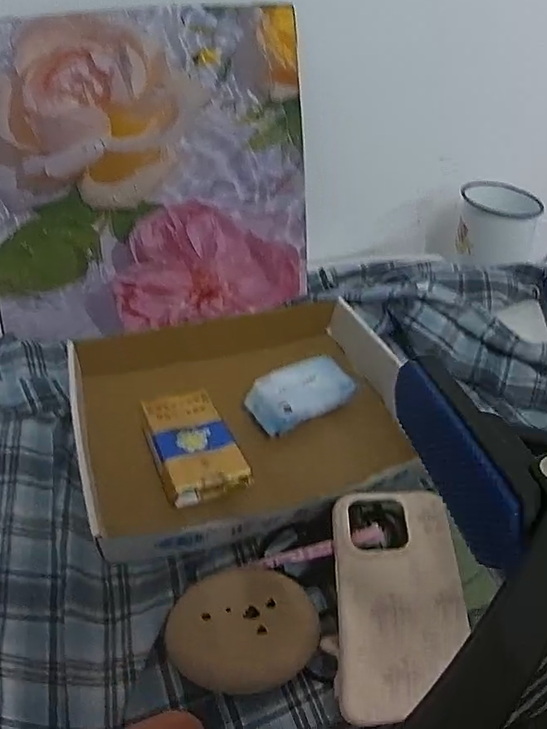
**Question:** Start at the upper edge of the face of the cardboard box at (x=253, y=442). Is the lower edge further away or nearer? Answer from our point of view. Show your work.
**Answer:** Normal (right, down, forward): (0.09, -0.73, -0.68)
Result: Nearer

